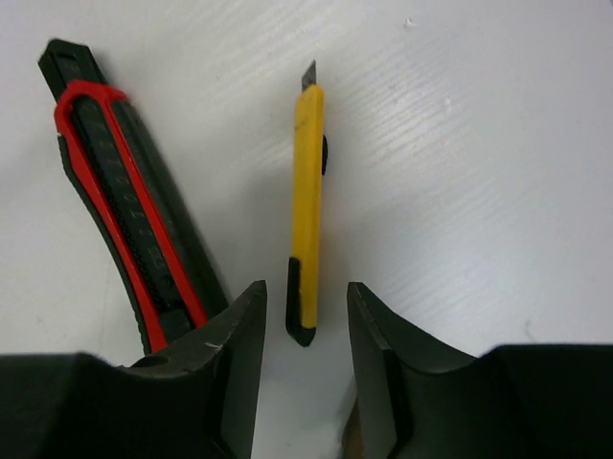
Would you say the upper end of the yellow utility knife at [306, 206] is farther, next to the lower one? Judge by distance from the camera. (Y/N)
N
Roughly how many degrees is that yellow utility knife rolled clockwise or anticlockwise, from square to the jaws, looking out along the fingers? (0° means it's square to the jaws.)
4° clockwise
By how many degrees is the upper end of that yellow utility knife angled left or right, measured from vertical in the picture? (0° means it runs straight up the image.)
3° right
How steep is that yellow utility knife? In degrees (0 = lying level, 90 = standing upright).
2°
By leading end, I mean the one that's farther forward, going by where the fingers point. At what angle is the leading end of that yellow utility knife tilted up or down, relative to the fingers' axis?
54° up
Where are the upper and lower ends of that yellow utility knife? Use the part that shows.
[314, 61] and [299, 345]
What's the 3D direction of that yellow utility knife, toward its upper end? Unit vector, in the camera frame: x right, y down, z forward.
[0.05, -0.98, -0.20]
